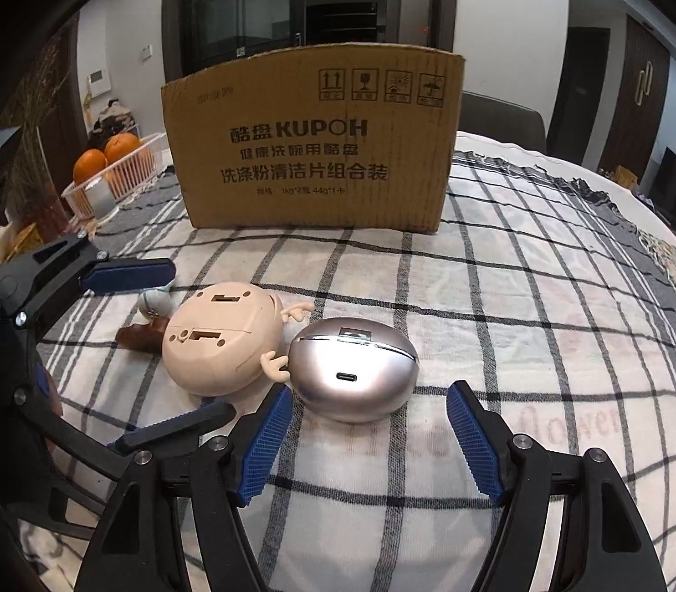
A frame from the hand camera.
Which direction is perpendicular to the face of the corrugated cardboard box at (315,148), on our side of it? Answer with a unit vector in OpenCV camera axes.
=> (-0.14, 0.73, -0.67)
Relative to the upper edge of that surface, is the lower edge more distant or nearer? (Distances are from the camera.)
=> More distant.
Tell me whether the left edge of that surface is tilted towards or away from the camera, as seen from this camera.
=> Away from the camera.
